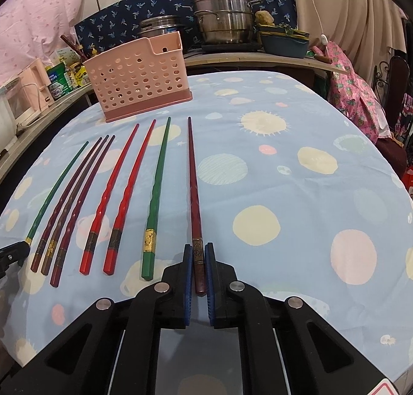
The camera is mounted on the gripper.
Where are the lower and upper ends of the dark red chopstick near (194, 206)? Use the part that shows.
(201, 296) and (189, 117)
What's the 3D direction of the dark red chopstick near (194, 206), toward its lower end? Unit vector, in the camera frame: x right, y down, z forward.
[0.09, 0.75, -0.66]
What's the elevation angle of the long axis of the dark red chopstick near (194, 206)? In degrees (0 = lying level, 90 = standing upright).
0°
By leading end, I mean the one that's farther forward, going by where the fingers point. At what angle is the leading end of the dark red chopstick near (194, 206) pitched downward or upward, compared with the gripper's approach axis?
upward by 36°
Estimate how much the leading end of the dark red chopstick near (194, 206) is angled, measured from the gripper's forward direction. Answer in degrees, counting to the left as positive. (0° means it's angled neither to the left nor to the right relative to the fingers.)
5
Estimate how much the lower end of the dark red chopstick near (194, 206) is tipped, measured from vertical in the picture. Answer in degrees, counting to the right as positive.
4
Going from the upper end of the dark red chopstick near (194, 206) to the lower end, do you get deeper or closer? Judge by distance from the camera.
closer
